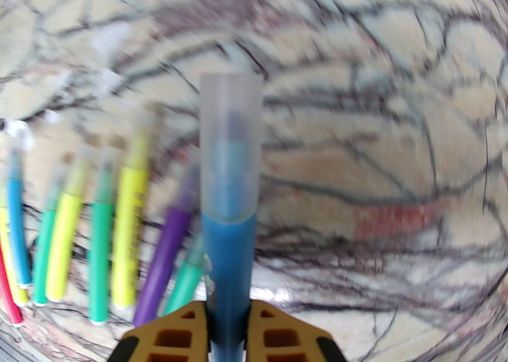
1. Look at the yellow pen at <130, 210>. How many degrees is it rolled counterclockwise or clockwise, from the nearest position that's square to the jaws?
11° clockwise
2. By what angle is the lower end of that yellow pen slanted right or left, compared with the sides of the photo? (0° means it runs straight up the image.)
7° left
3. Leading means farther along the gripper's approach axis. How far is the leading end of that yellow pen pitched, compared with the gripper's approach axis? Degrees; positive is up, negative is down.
57
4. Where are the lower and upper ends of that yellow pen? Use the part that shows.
<123, 309> and <147, 109>
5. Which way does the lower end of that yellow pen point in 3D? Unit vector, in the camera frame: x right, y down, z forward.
x=-0.14, y=0.99, z=-0.03
